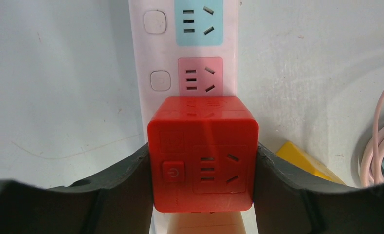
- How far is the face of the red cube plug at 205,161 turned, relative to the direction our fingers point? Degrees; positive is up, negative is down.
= 37
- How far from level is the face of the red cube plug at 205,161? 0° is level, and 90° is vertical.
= 5°
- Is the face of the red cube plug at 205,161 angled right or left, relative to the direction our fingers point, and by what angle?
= Right by 4°
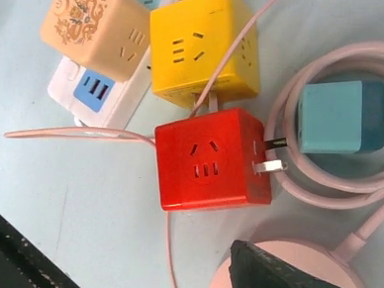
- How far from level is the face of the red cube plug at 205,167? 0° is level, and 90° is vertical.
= 0°
